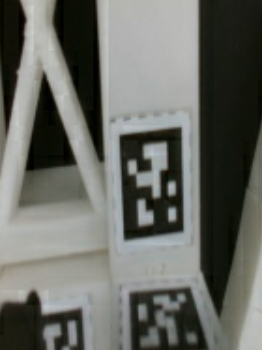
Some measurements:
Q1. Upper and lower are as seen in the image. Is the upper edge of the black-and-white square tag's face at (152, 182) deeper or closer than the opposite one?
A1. closer

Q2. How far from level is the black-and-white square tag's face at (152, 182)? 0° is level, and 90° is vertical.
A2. 5 degrees

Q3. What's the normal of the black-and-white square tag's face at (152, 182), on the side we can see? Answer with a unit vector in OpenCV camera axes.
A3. [0.01, 0.19, -0.98]

